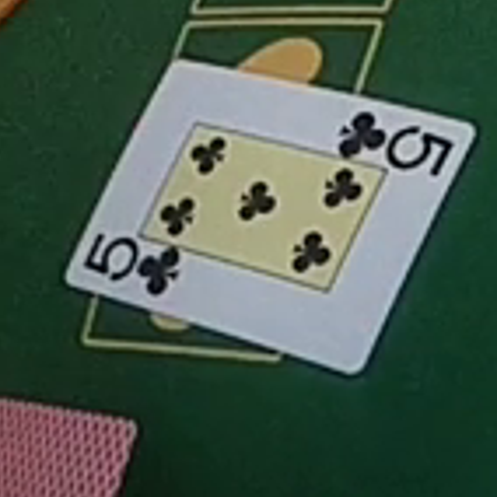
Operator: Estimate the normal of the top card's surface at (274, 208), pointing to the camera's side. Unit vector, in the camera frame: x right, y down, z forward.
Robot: [-0.43, -0.37, -0.82]
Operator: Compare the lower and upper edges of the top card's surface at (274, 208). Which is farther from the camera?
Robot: upper
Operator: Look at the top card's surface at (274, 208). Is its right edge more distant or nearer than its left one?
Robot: nearer
